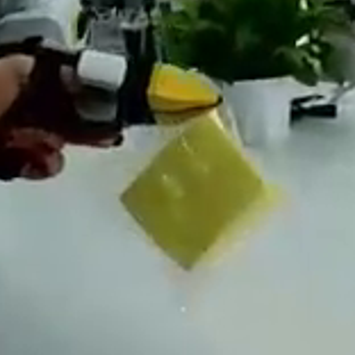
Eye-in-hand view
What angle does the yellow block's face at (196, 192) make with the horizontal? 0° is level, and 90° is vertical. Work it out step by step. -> Normal (right, down, forward): [-0.29, -0.19, -0.94]
Up: [-0.15, -0.92, -0.36]
Result: 56°.
